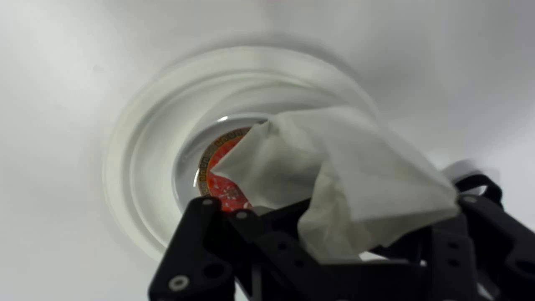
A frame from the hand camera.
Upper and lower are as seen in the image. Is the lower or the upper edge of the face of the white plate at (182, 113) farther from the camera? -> Lower
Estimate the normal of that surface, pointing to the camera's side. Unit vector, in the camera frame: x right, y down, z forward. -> x=0.08, y=0.48, z=-0.87
